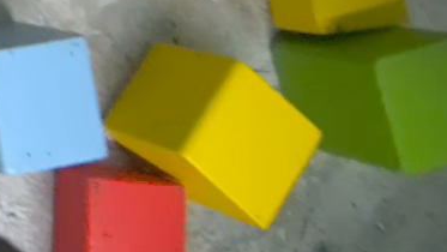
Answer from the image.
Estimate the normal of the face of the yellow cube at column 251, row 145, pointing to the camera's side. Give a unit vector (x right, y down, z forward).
x=0.67, y=0.16, z=-0.72
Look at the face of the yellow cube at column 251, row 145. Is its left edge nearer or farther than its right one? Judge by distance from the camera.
Nearer.
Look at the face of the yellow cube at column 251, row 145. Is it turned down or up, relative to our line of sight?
Down.
